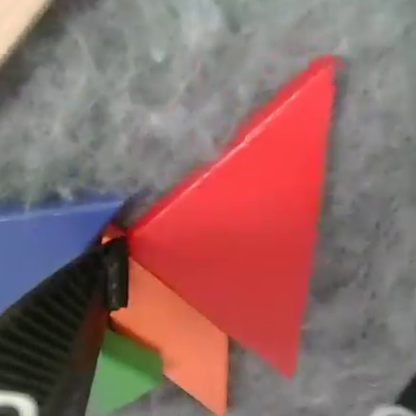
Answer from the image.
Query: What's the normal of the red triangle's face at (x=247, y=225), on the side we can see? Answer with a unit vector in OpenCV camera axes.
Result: x=0.08, y=0.49, z=-0.87
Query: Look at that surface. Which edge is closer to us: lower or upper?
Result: Upper.
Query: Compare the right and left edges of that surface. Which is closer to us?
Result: Left.
